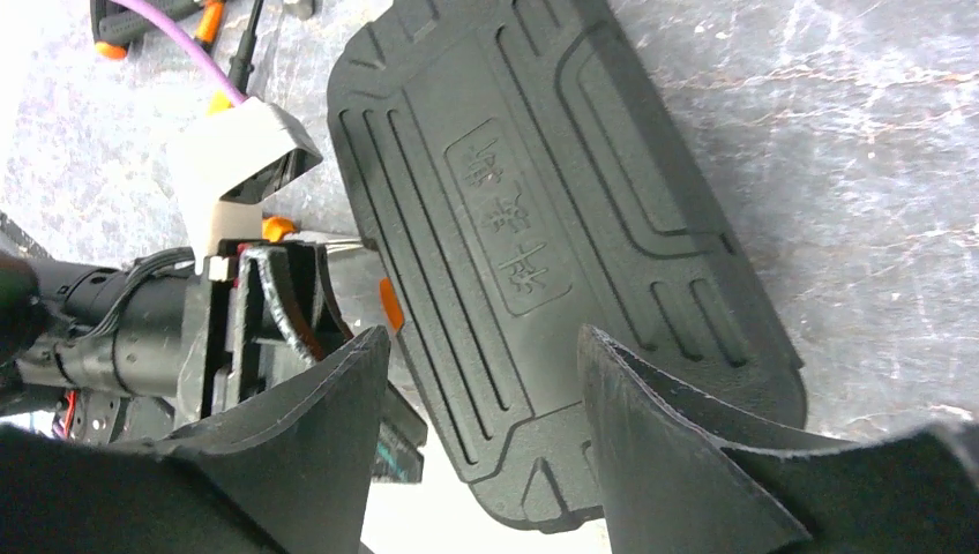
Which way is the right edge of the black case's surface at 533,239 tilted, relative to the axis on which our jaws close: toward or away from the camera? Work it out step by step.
Normal (right, down, forward): x=-0.44, y=-0.04, z=-0.90
Line between the fingertips: x=1.00, y=0.00, z=0.00
Result: Toward the camera

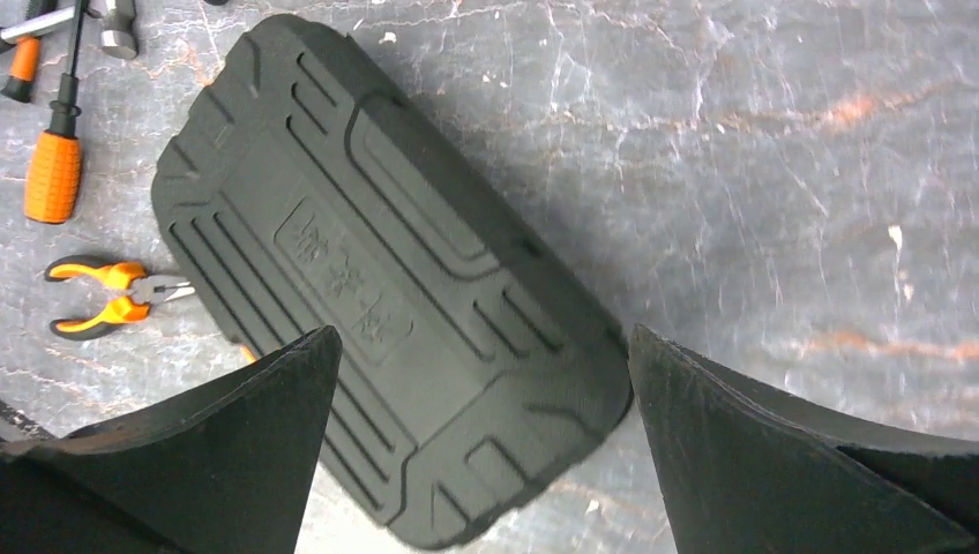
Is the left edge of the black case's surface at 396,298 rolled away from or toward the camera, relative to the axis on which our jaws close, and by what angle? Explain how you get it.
Normal (right, down, forward): x=-0.31, y=0.05, z=-0.95
Line between the fingertips: x=1.00, y=0.00, z=0.00
Result: 18° away from the camera

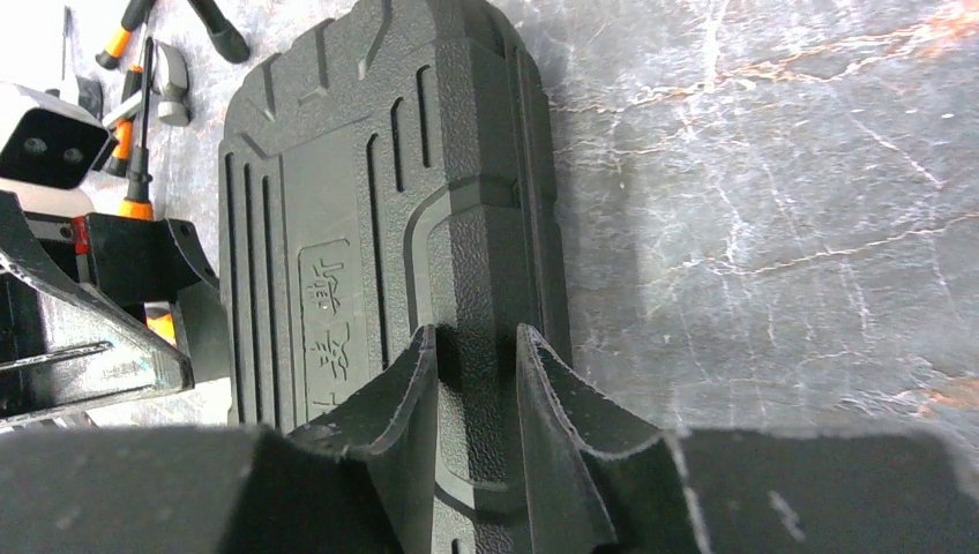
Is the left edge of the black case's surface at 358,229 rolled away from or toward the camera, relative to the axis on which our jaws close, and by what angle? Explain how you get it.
Normal (right, down, forward): x=-0.56, y=-0.02, z=-0.83
Line between the fingertips: x=1.00, y=0.00, z=0.00
Result: 34° away from the camera

